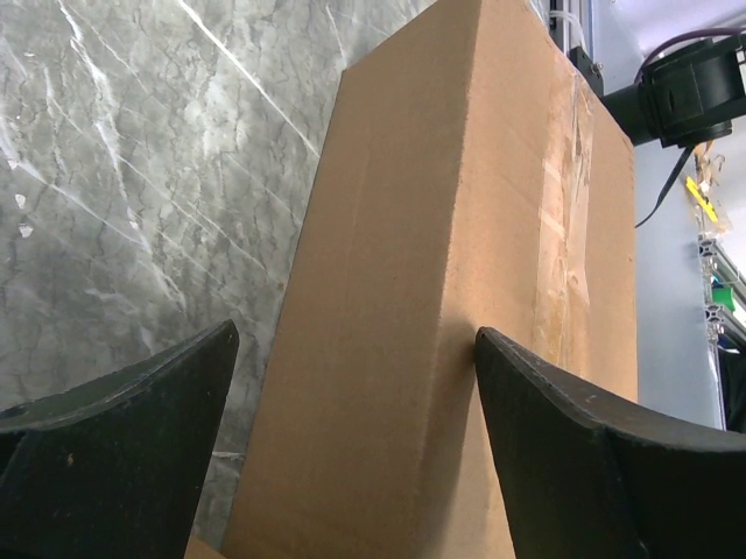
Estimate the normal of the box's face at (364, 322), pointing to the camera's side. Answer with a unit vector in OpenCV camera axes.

x=-0.73, y=-0.36, z=-0.58

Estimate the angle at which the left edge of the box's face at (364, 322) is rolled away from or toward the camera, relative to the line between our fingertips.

47° away

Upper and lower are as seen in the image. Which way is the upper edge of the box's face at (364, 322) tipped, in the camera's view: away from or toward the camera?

away

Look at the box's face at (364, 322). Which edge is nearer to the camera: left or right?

right

